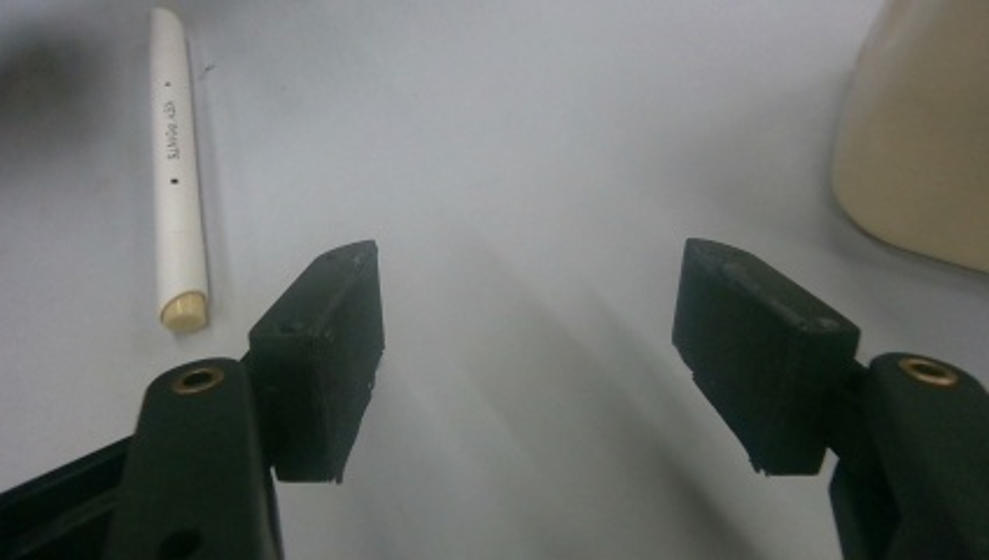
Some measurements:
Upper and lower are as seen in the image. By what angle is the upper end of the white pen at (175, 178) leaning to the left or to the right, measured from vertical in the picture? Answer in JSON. {"direction": "left", "degrees": 4}
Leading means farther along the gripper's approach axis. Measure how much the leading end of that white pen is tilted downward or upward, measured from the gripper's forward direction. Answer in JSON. {"direction": "up", "degrees": 43}
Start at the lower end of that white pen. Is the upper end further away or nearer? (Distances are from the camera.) Further away
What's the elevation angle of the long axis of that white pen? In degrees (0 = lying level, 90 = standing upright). 1°
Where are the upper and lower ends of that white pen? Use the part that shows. (164, 9) and (185, 330)
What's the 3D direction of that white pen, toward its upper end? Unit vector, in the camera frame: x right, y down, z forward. x=-0.34, y=-0.82, z=0.46
